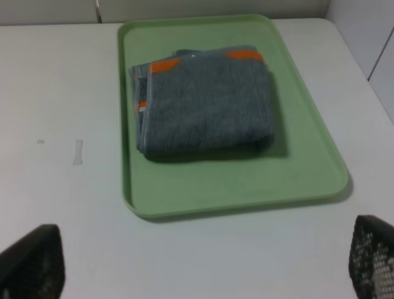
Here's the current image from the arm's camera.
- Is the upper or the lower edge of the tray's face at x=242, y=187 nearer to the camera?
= Lower
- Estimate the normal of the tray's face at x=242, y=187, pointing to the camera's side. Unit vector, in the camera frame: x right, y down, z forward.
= x=0.03, y=-0.62, z=-0.79
